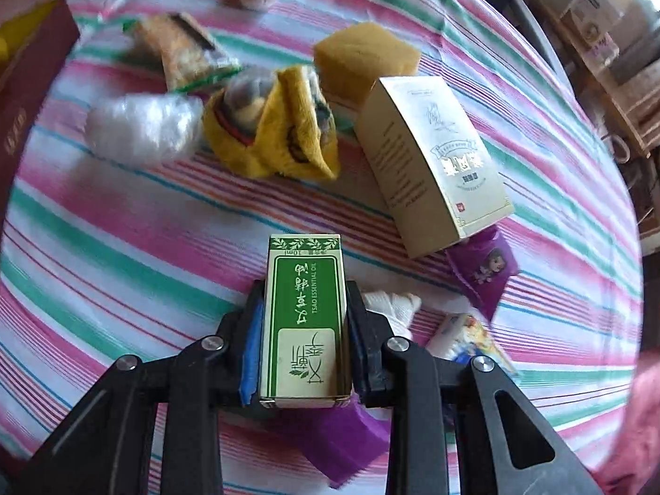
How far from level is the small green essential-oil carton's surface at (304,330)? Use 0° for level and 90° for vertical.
29 degrees.

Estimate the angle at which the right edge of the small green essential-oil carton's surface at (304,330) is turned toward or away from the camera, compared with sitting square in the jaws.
Toward the camera by 3 degrees.

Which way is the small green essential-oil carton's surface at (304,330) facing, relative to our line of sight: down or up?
Up.

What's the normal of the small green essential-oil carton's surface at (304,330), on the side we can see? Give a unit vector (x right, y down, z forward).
(0.03, -0.58, -0.82)

